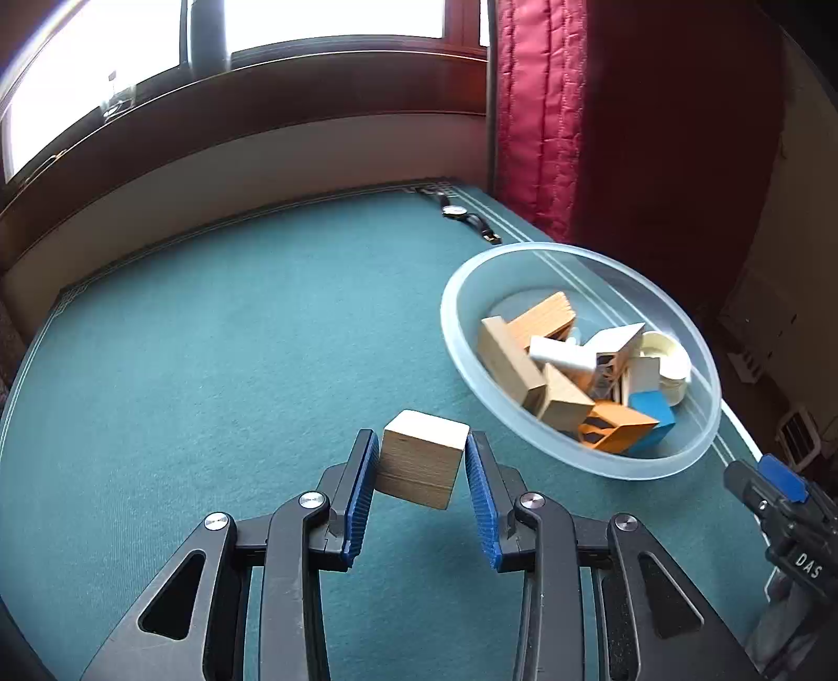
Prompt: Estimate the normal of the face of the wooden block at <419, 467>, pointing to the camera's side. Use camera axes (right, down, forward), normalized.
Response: (-0.37, -0.03, -0.93)

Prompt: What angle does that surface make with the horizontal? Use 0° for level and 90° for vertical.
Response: 48 degrees

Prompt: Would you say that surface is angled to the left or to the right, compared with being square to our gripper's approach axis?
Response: left

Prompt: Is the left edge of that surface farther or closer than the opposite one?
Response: farther

